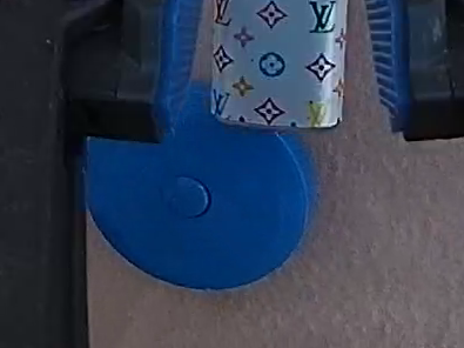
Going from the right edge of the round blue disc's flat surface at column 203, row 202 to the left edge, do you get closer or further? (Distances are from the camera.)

Further.

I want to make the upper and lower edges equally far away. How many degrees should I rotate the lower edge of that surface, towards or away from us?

Turn it towards us by 22 deg.

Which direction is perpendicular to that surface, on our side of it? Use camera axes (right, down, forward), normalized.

(-0.23, 0.33, -0.92)

